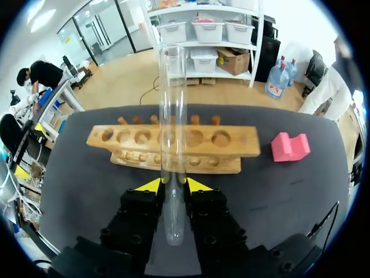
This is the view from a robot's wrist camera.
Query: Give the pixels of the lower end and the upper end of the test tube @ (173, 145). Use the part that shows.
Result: (175, 245) and (173, 45)
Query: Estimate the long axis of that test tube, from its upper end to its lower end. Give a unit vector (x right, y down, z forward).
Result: x=0.01, y=1.00, z=-0.01
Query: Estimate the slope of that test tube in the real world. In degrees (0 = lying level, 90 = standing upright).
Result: 29°
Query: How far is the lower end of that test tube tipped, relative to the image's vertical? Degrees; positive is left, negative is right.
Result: -1
